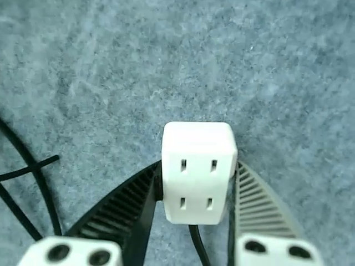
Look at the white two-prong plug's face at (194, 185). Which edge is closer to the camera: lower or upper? upper
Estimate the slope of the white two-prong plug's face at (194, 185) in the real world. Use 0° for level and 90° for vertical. 10 degrees
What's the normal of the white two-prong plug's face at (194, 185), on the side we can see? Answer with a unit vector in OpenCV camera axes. [-0.14, 0.47, -0.87]
